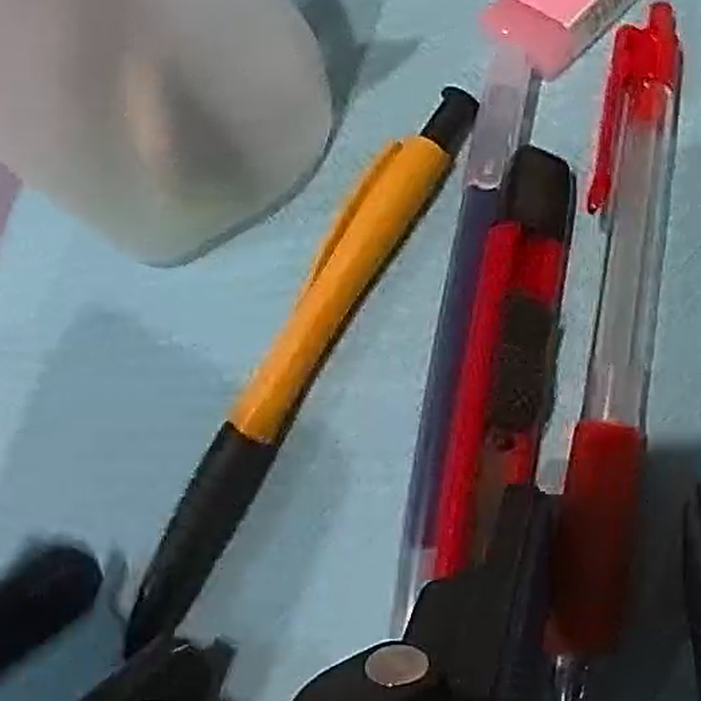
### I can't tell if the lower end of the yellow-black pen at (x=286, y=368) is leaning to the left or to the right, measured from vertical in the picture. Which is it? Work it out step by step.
Ends: lower (x=136, y=658); upper (x=463, y=90)
Result: To the left

